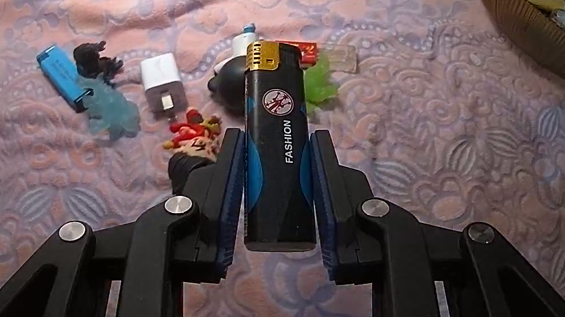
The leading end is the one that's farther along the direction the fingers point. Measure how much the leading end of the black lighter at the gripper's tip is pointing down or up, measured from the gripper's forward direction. Up by 41 deg
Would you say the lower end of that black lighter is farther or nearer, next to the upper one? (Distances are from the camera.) Nearer
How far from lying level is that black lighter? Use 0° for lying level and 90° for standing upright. 12 deg
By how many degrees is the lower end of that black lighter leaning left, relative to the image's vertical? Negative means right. -1
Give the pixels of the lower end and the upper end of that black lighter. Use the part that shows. column 279, row 252 and column 273, row 39
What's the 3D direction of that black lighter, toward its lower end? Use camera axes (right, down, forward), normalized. (0.03, 0.96, -0.28)
